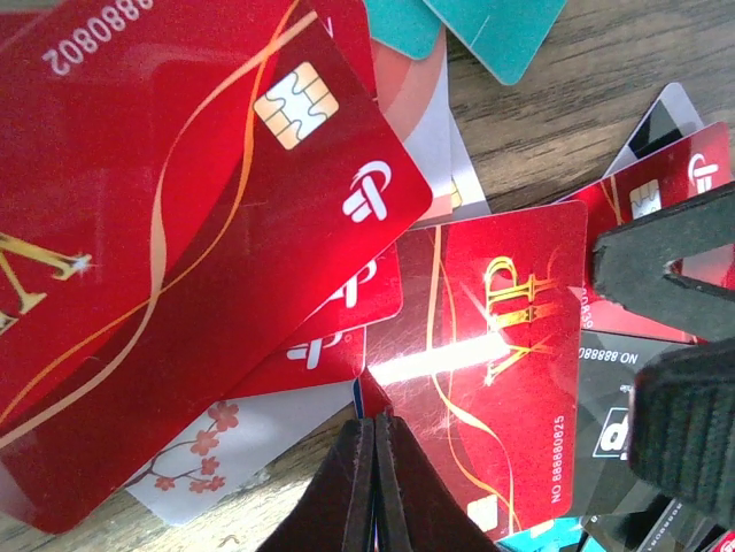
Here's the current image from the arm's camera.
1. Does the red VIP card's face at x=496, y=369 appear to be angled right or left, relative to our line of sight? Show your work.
Normal (right, down, forward): (0.32, 0.25, -0.91)
Result: right
